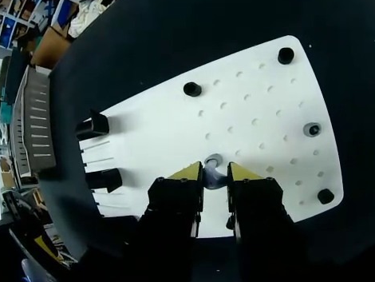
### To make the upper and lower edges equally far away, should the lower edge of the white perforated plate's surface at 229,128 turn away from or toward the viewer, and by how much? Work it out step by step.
Normal (right, down, forward): [-0.41, 0.11, -0.90]
Result: turn it 3 degrees toward the viewer

